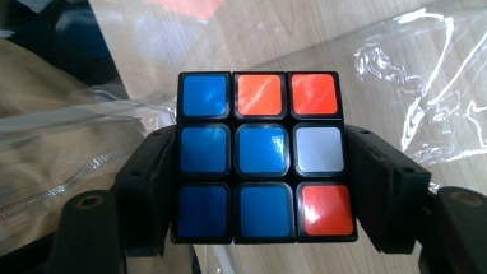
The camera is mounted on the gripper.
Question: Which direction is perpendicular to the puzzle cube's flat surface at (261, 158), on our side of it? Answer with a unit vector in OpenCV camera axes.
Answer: (0.02, -0.25, -0.97)

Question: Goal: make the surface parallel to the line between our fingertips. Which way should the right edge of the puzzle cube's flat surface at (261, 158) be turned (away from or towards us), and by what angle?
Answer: turn it away from us by 1 degree

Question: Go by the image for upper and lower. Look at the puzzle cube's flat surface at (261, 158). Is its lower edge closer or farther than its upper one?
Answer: closer

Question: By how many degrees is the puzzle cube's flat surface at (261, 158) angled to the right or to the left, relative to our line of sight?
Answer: right by 5 degrees

